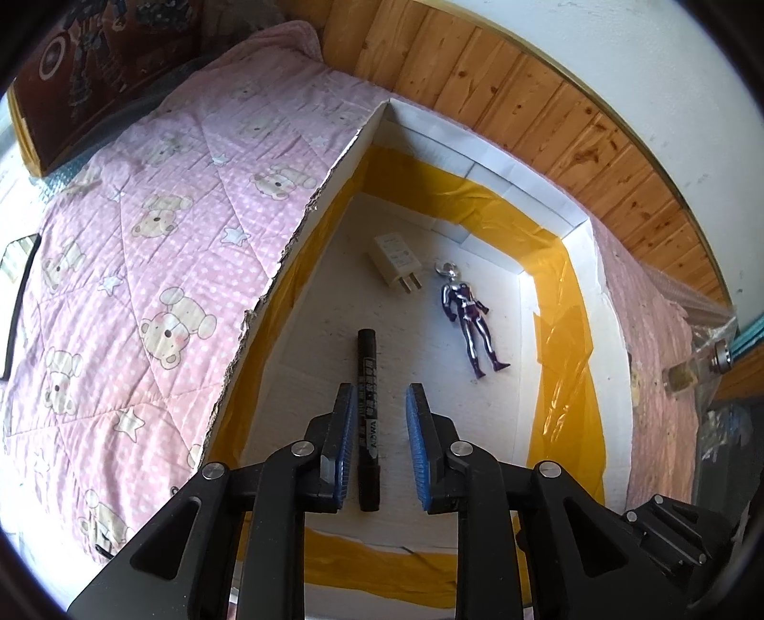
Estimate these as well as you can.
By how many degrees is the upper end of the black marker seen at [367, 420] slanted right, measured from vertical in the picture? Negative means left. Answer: -1
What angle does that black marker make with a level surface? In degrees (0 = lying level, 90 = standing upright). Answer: 0 deg
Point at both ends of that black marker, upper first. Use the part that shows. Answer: [366, 328] and [369, 511]
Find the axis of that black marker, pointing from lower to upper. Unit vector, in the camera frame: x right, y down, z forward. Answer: [-0.03, -0.90, 0.43]
